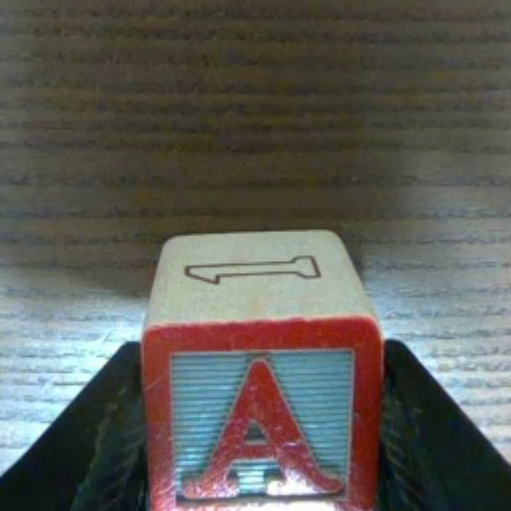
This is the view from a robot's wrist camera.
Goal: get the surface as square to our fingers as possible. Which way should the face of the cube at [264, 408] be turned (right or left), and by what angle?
Turn it left by 1°
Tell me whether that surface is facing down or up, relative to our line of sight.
Down
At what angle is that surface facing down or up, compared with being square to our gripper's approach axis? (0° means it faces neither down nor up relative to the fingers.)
Up by 16°
